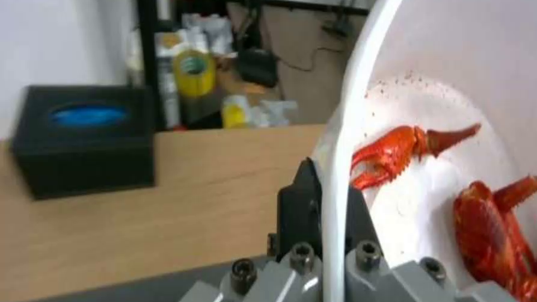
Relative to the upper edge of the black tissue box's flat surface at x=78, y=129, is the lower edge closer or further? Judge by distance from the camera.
Closer.
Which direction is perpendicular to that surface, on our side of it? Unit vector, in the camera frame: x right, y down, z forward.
(0.18, -0.71, -0.68)
